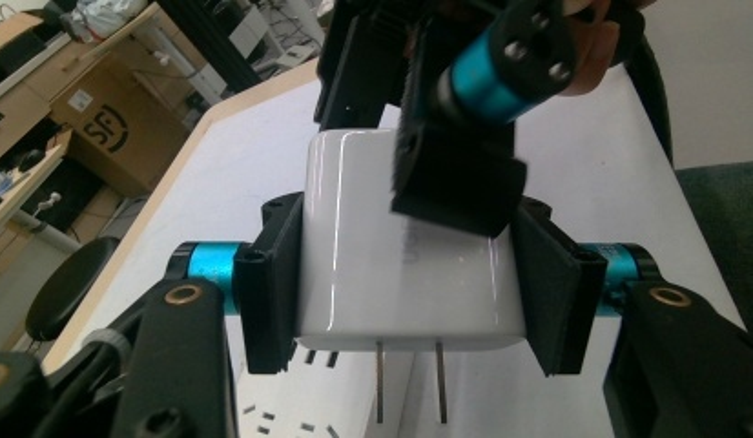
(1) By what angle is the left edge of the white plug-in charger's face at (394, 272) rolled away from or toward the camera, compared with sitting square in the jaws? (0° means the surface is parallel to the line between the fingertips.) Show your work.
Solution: Normal (right, down, forward): [0.00, -0.34, -0.94]
Line between the fingertips: [1.00, 0.00, 0.02]
Result: Away from the camera by 1 degree.
